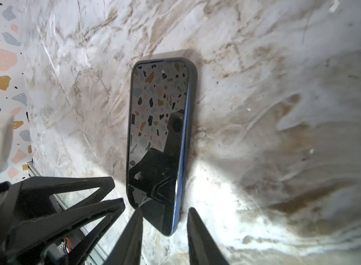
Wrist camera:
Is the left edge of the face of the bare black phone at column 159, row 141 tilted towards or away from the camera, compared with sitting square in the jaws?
Away.

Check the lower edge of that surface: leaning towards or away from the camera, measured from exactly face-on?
Away.

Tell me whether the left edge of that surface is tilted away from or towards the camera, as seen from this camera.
Away.

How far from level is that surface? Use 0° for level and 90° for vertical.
2 deg.

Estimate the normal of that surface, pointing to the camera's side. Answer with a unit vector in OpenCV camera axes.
(-0.53, 0.10, -0.84)

